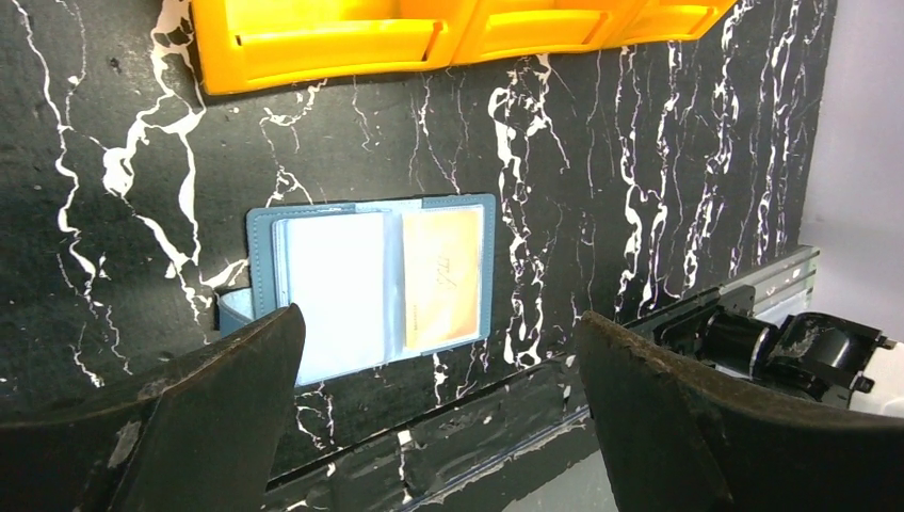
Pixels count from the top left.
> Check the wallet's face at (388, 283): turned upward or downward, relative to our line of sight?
down
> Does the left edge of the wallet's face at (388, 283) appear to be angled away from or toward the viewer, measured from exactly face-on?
toward
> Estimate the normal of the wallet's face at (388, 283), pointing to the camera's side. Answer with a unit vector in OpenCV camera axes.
[0.57, 0.18, -0.80]
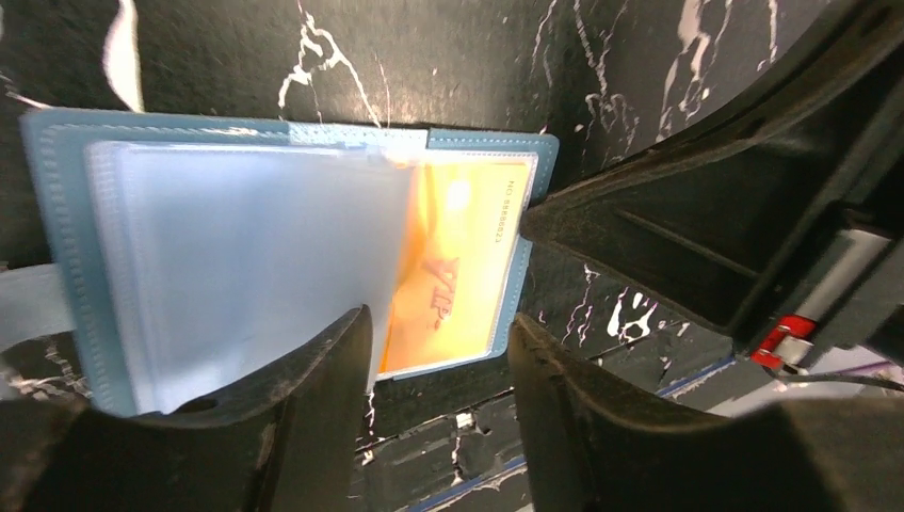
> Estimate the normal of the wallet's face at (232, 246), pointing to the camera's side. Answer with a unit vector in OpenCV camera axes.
[0.44, 0.45, -0.78]
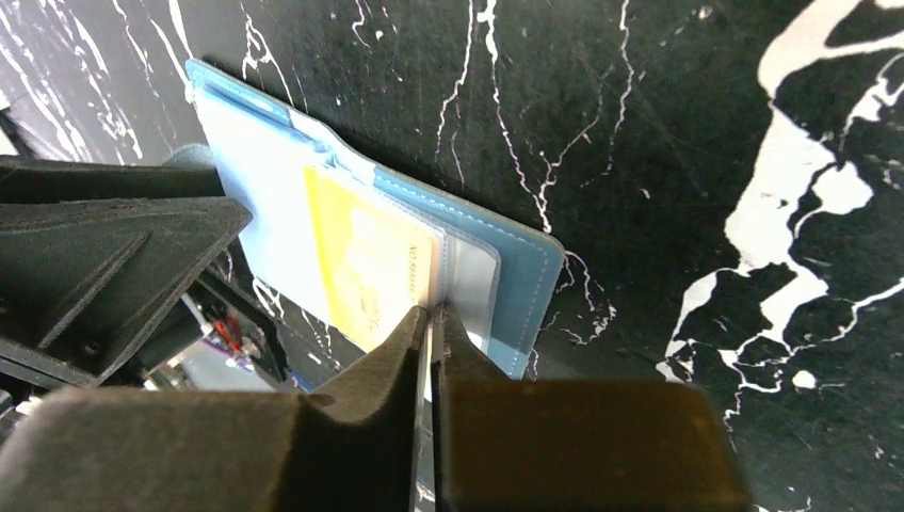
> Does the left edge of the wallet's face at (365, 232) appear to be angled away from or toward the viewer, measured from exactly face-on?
away
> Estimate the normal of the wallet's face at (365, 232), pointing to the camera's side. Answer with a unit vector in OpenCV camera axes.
[-0.56, 0.50, -0.66]
